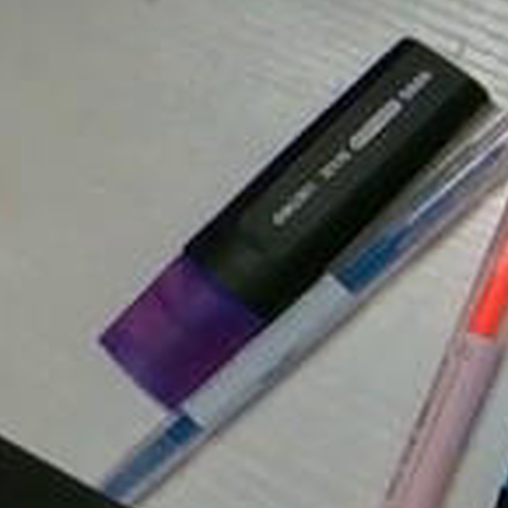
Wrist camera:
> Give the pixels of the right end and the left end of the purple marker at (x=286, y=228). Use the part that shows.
(x=458, y=70) and (x=127, y=373)
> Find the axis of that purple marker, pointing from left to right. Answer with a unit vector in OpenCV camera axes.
x=0.70, y=-0.71, z=-0.07
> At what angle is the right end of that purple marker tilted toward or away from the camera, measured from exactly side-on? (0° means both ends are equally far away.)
3 degrees toward
